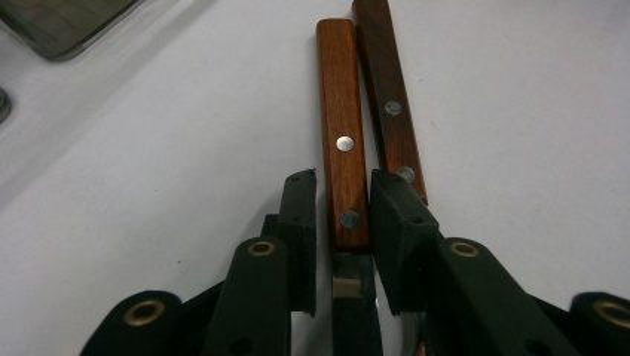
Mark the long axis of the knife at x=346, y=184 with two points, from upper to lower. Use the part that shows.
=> x=333, y=18 and x=358, y=355
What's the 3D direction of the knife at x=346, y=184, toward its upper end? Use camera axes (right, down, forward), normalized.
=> x=-0.03, y=-0.92, z=0.38
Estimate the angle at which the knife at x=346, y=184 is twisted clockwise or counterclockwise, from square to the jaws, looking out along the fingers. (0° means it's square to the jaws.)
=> Counterclockwise by 2°
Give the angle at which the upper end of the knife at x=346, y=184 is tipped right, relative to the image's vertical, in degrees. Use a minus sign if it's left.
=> -4
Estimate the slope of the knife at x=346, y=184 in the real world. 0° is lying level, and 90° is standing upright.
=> 0°
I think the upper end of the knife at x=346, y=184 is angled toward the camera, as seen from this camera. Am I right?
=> No
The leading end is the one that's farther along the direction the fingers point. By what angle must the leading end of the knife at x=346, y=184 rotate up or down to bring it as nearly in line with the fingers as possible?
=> Turn it down by 50°
